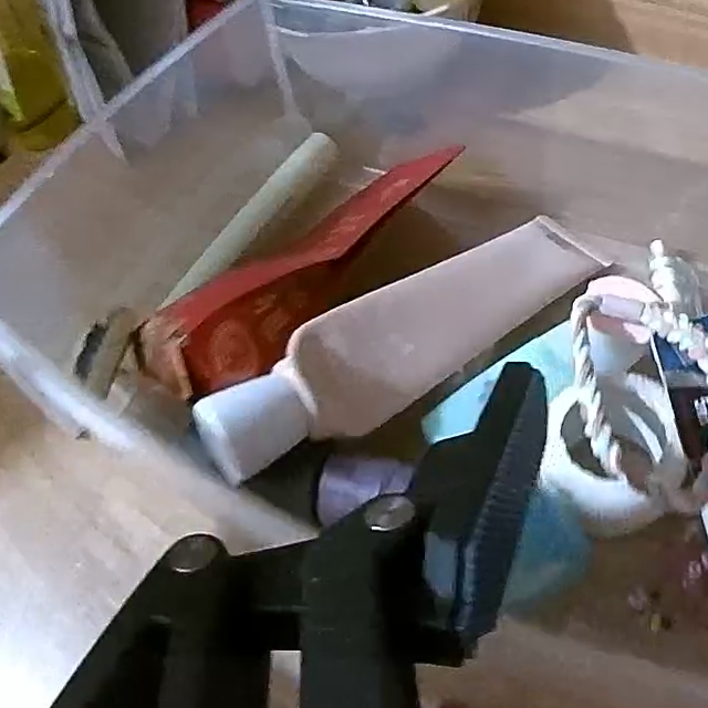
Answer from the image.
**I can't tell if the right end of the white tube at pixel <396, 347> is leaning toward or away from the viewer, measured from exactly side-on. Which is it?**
away

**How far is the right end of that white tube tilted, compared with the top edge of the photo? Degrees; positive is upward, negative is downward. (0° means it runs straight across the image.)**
31

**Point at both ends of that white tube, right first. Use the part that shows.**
<585, 233> and <211, 461>

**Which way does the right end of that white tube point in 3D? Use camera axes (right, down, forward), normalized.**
x=0.77, y=-0.45, z=0.44

